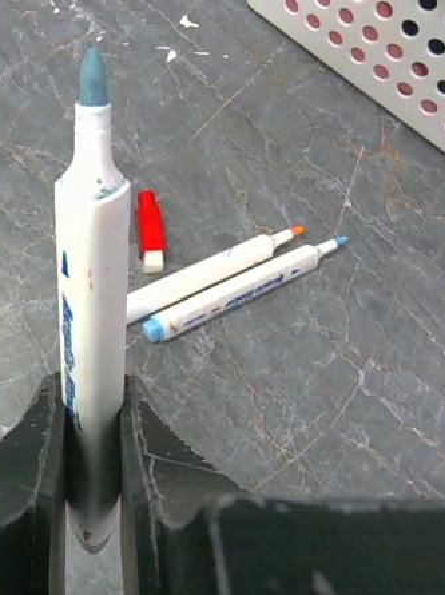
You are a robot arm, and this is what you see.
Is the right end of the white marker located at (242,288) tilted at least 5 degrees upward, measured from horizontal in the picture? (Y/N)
Y
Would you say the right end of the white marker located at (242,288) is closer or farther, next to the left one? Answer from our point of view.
Farther
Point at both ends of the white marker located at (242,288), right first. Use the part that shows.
(346,239) and (145,334)
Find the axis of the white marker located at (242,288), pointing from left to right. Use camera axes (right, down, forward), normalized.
[0.85, -0.41, 0.33]
